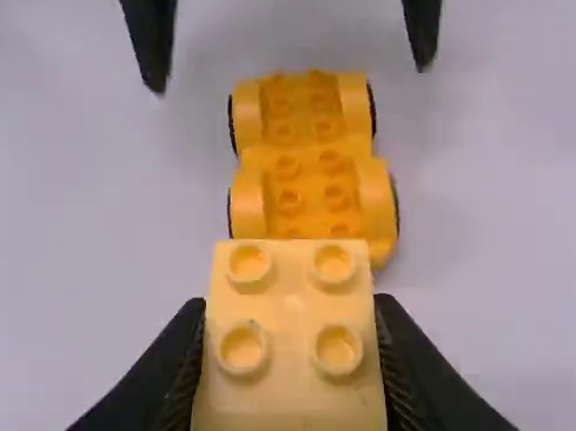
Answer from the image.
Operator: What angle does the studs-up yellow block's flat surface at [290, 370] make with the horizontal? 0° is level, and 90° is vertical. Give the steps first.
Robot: Normal (right, down, forward): x=-0.03, y=-0.55, z=-0.83
Up: x=-0.09, y=-0.52, z=-0.85
Result: 4°
